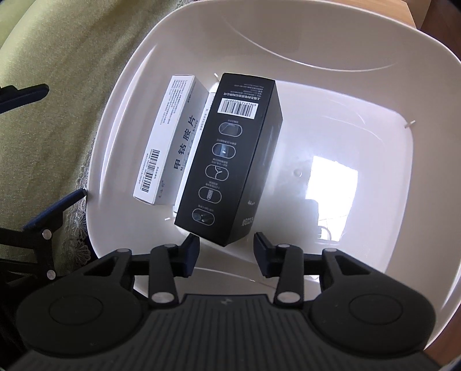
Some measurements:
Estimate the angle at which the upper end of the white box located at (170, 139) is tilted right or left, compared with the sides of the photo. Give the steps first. Ends: upper (192, 75); lower (152, 204)
Result: right by 17 degrees
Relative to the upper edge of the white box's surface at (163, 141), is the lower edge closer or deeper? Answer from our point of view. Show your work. Normal (right, down, forward): x=-0.24, y=-0.07, z=-0.97
Result: closer
